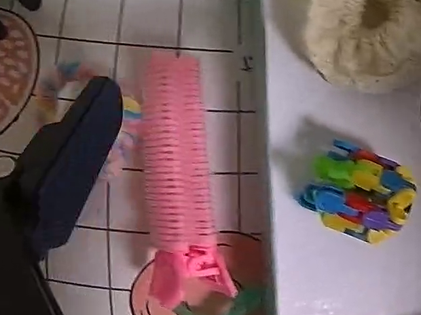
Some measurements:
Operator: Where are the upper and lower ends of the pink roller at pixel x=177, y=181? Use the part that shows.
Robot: x=172, y=51 and x=190, y=308
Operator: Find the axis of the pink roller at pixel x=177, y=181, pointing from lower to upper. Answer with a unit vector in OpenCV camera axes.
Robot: (-0.06, -1.00, 0.01)
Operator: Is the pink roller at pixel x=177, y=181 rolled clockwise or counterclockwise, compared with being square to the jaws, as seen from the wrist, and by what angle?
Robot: CCW by 7 degrees.
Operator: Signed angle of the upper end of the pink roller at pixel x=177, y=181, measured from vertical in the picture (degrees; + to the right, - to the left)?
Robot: -4
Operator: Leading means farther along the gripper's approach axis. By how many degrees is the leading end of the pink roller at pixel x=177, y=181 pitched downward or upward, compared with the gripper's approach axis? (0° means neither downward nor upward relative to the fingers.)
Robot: Up by 49 degrees.
